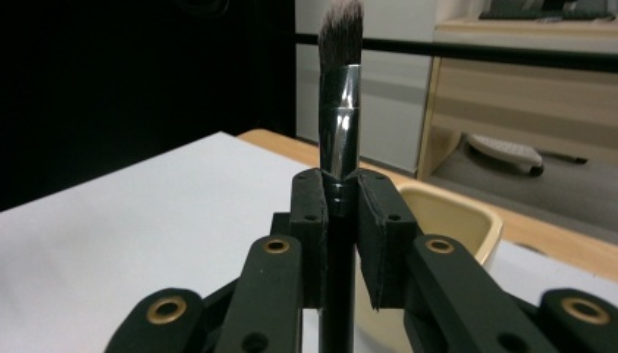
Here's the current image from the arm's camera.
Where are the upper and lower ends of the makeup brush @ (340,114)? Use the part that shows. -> (343,0) and (337,215)
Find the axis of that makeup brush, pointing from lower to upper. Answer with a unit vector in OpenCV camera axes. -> x=0.02, y=-1.00, z=-0.05
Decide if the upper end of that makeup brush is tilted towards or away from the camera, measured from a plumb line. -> Away
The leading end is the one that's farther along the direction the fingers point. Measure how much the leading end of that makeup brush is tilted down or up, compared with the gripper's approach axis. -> 75° up
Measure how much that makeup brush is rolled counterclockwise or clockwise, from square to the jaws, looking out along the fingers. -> 1° clockwise
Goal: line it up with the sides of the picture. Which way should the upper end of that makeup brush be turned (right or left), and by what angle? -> Turn it 1° left
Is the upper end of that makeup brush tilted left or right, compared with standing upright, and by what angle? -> 1° left
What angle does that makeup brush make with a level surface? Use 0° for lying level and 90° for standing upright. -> 63°
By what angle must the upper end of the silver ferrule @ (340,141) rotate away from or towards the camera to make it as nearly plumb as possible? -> Turn it 24° towards the camera
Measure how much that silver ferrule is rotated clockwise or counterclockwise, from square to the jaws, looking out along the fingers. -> 0°
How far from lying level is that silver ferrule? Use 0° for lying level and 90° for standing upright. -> 66°
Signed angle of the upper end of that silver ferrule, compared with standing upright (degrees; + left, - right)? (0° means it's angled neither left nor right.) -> 2
